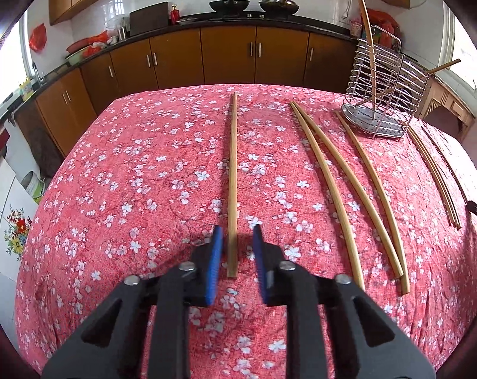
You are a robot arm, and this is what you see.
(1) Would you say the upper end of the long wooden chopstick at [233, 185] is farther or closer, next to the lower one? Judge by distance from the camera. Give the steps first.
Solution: Ends: upper [234, 92]; lower [232, 277]
Axis, lower to upper (right, down, forward): [-0.01, -0.80, 0.61]
Result: Farther
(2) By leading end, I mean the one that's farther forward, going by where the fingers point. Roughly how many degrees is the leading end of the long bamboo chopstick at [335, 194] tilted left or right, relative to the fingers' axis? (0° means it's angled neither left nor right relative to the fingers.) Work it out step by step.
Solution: Ends: upper [291, 102]; lower [361, 291]
Axis, lower to upper (right, down, forward): [-0.03, -0.80, 0.60]
Fingers: [-0.01, -0.29, 0.96]
Result: Left by 1 degree
